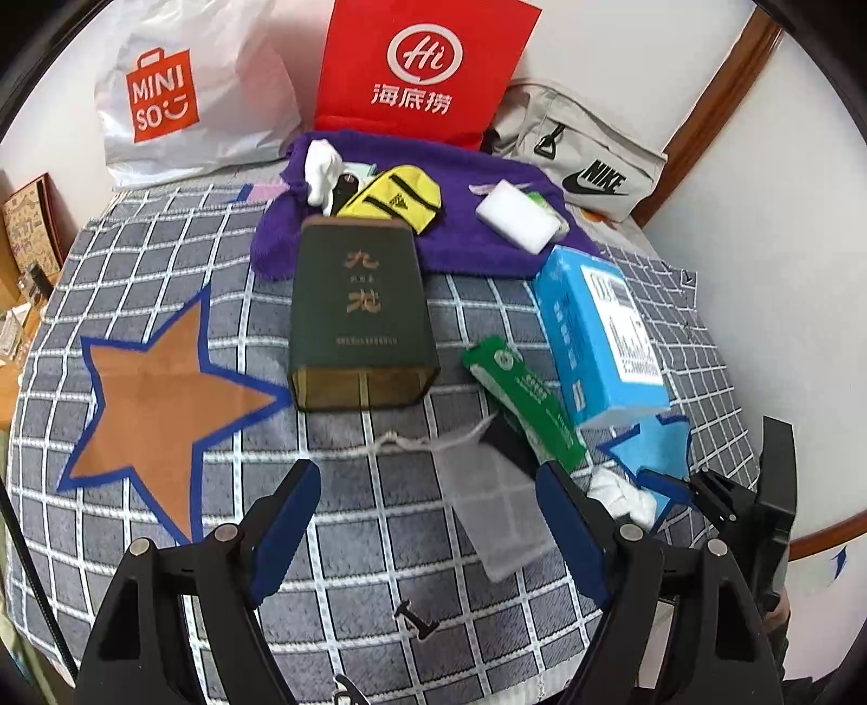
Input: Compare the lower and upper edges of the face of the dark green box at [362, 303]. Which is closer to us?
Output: lower
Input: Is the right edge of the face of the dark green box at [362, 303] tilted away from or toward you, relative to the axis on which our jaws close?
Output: away
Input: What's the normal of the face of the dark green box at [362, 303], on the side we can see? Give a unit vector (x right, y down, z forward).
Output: [0.28, -0.50, -0.82]
